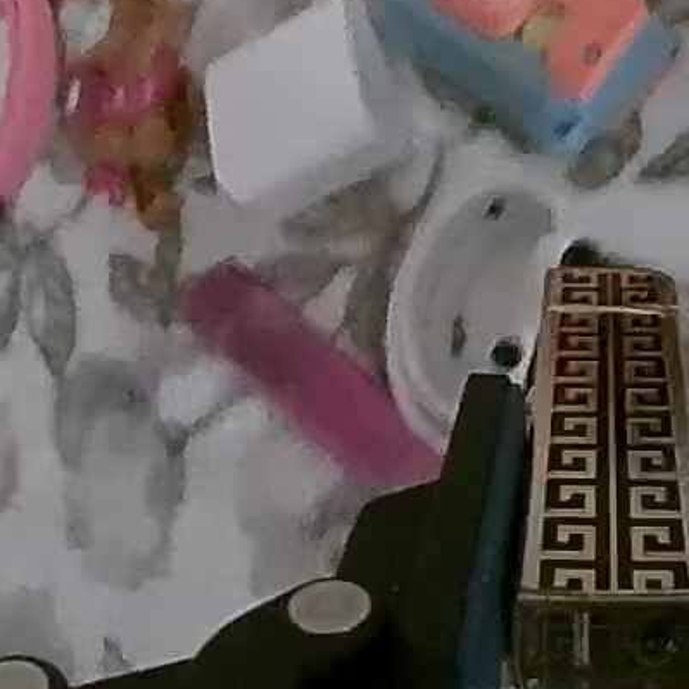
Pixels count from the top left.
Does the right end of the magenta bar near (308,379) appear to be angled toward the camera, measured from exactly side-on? Yes
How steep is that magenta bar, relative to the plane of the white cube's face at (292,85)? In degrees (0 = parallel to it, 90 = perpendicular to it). 3°
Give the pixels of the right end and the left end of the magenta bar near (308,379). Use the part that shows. (426,483) and (194,270)
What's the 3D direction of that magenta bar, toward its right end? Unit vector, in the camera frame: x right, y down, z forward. x=0.66, y=0.57, z=-0.50
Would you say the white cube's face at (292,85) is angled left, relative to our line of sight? Yes
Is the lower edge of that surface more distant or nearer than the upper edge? Nearer
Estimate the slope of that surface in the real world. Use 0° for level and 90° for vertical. 2°
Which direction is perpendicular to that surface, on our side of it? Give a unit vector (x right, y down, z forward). x=-0.54, y=-0.19, z=-0.82
